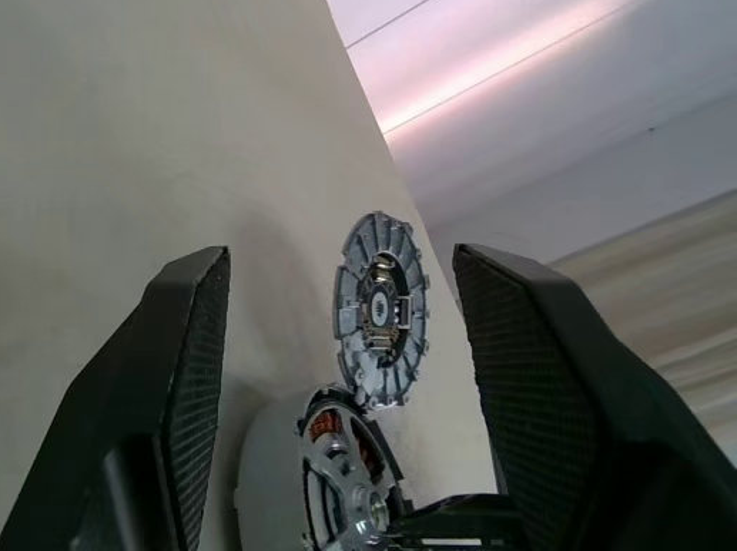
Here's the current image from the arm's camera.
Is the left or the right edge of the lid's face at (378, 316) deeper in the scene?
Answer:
right
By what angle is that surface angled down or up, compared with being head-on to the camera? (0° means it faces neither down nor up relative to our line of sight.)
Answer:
0 degrees
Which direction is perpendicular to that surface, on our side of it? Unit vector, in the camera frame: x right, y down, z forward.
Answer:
(0.87, -0.04, -0.50)
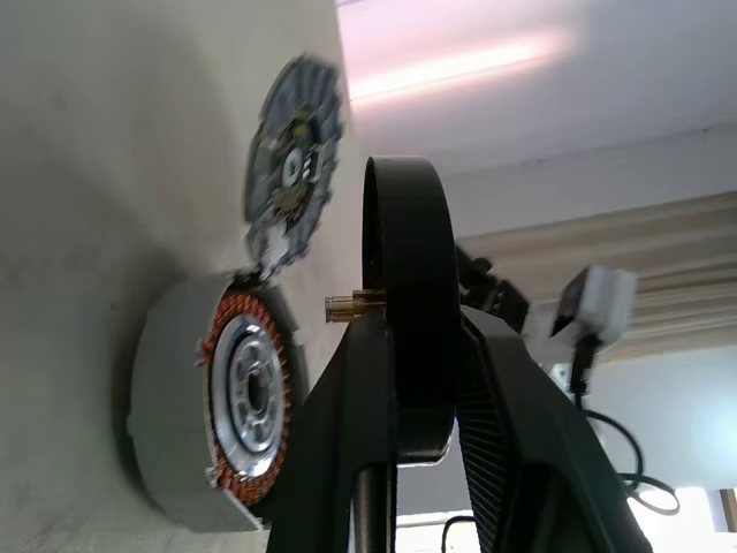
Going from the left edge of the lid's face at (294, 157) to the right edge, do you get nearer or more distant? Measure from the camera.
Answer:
more distant
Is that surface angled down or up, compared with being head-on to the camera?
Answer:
down
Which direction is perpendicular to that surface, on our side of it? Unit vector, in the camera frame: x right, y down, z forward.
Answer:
(0.80, 0.36, -0.48)
